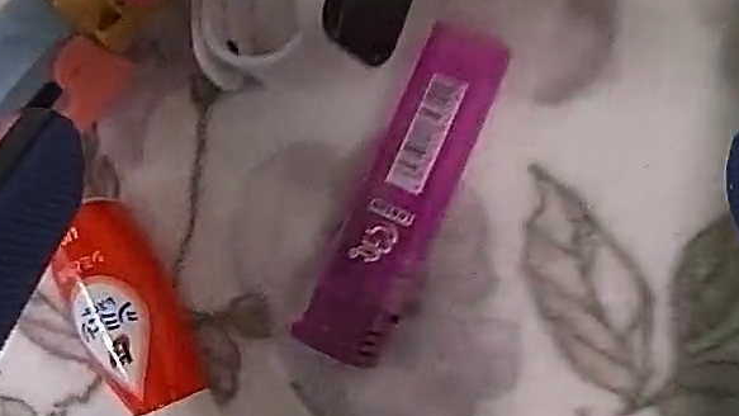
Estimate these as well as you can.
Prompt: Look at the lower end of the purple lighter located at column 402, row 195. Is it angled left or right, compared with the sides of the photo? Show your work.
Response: Ends: lower column 330, row 357; upper column 471, row 29
Result: Left

